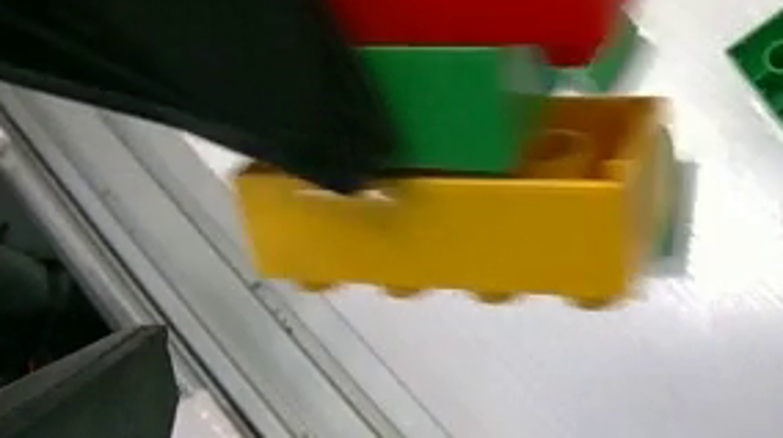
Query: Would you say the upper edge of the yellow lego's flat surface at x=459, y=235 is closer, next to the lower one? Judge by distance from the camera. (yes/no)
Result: Yes.
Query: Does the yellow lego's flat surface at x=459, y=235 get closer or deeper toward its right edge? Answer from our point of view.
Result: Closer.
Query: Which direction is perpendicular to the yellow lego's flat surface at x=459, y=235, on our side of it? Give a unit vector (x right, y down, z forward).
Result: (-0.34, 0.52, -0.78)
